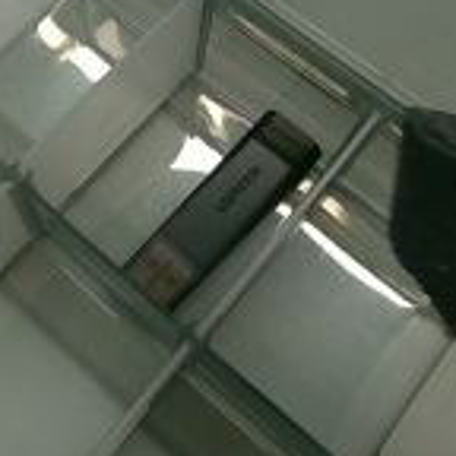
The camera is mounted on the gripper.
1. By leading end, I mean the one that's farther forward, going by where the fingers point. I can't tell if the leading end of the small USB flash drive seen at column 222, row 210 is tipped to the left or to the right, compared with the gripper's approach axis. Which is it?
Right
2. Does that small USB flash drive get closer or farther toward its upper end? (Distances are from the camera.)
Farther
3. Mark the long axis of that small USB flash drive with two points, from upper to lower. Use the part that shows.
column 299, row 127 and column 144, row 293
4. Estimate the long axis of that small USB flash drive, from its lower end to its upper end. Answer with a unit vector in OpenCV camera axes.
(0.66, -0.71, 0.24)
